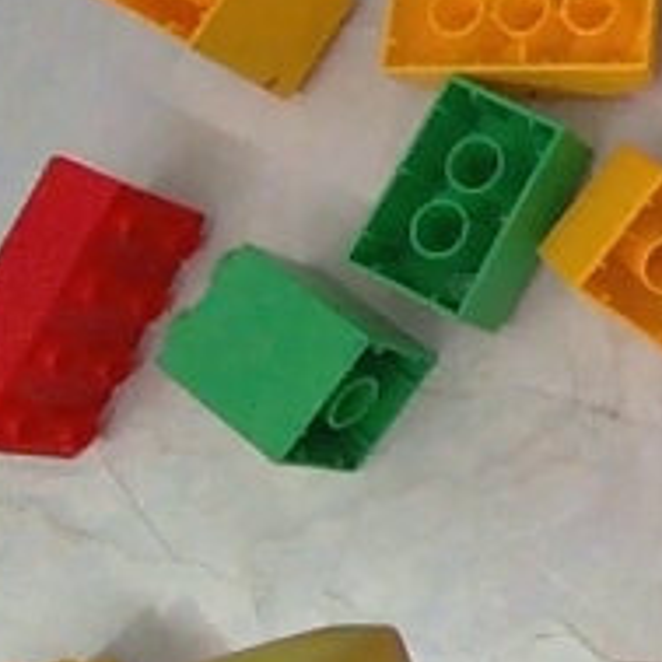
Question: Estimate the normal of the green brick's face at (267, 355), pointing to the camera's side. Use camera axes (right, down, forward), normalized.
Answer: [-0.49, -0.18, -0.85]

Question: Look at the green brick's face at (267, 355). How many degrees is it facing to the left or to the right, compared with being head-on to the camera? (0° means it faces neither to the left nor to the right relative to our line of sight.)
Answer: 32° to the left

